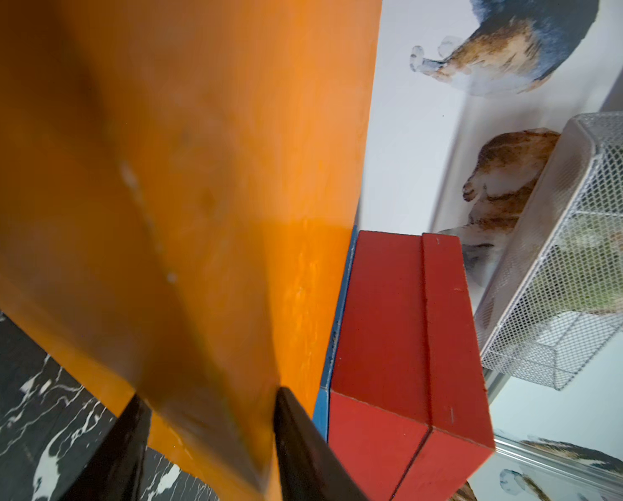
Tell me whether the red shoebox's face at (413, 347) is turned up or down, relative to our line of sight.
up
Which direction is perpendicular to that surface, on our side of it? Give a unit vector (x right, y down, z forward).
x=-0.06, y=-0.76, z=-0.64
